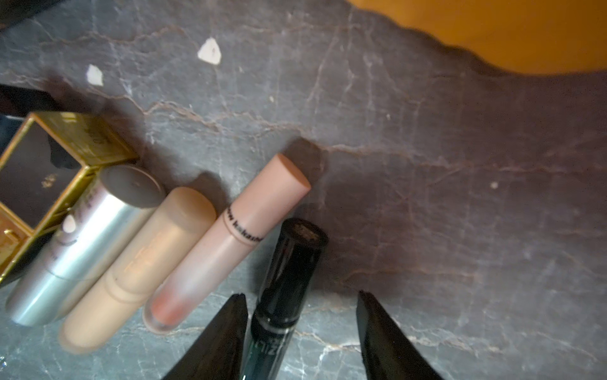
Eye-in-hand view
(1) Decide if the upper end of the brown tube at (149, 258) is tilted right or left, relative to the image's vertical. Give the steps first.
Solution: Ends: upper (201, 194); lower (69, 352)
Result: Right.
